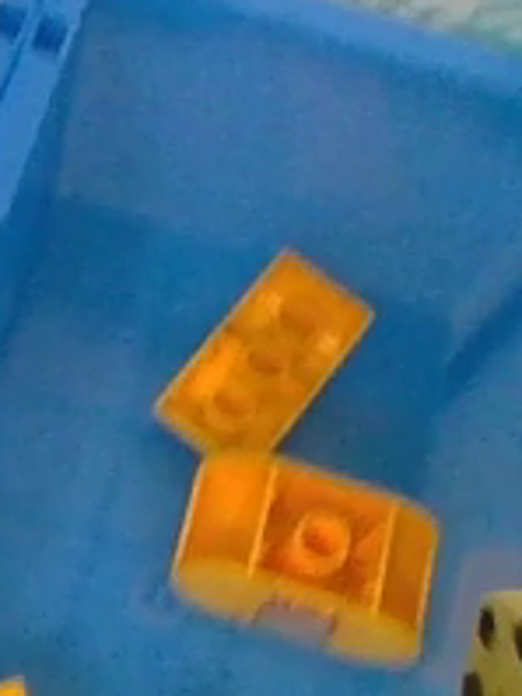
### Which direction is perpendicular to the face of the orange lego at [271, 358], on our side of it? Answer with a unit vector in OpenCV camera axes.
(0.16, -0.37, -0.91)

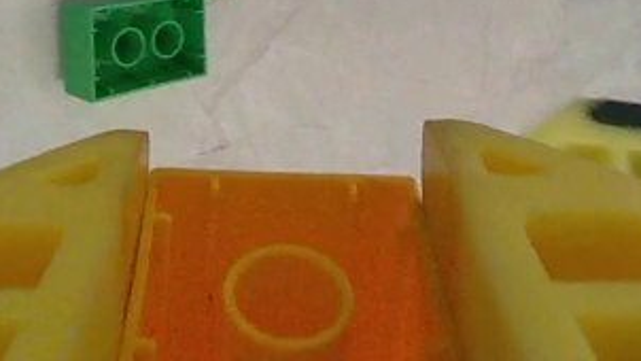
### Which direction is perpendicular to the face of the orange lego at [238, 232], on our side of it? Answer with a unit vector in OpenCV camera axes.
(0.11, -0.31, -0.94)

